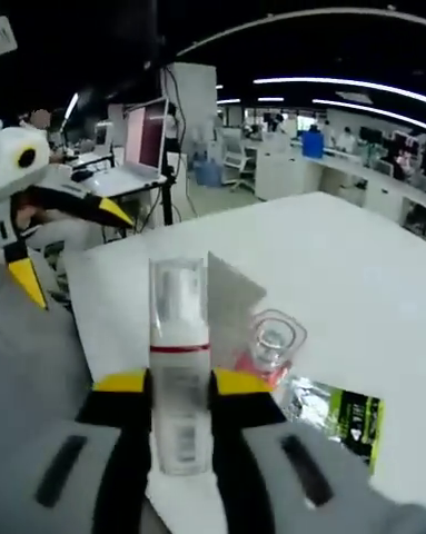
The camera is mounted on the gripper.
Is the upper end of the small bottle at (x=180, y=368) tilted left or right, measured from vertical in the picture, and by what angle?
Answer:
3° left
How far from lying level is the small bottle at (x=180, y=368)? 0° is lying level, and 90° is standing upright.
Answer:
49°
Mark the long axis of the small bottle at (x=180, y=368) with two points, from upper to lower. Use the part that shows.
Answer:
(x=175, y=259) and (x=186, y=474)
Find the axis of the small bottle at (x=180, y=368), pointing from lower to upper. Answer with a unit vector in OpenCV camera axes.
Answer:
x=-0.06, y=-0.99, z=0.12
